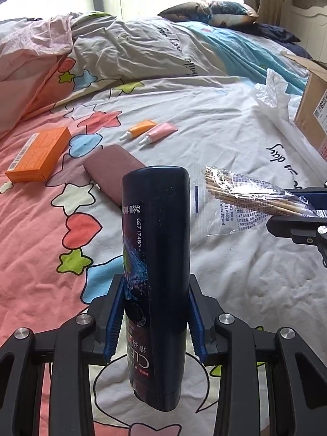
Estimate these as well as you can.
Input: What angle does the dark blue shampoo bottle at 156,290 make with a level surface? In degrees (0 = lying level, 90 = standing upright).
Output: 32°
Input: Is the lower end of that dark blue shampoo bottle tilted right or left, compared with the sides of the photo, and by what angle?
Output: 0°
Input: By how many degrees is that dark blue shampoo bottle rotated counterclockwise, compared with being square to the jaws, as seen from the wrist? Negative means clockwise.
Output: 0
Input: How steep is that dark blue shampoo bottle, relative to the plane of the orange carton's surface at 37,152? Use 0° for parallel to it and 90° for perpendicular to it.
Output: 33°
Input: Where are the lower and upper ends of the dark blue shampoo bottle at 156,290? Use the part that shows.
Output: 154,411 and 156,166
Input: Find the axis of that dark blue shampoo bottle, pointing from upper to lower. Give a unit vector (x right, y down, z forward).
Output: (0.00, 1.00, 0.01)
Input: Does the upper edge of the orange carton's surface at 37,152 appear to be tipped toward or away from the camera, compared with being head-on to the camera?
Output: Away from the camera
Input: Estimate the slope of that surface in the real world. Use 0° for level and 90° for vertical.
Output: 4°
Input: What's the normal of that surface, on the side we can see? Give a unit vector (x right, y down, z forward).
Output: (-0.05, -0.53, -0.85)
